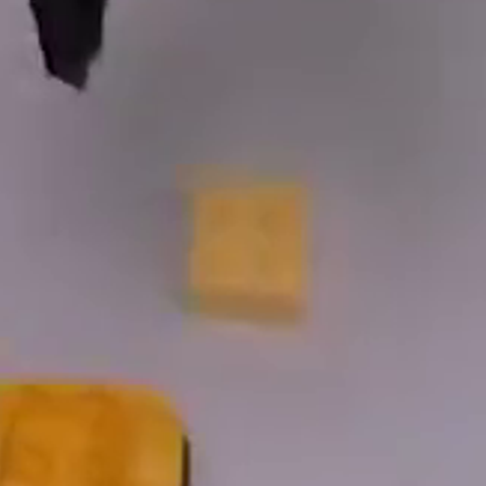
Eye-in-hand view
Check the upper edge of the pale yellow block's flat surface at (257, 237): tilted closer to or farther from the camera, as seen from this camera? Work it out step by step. Normal (right, down, forward): (0.06, -0.49, -0.87)
Result: farther from the camera
